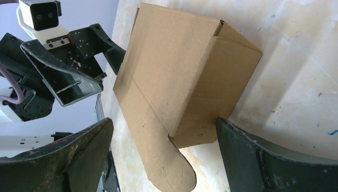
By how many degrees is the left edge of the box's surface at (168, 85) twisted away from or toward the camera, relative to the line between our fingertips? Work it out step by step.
Normal (right, down, forward): [-0.84, -0.12, -0.54]
Line between the fingertips: [1.00, 0.01, 0.01]
Result: 57° away

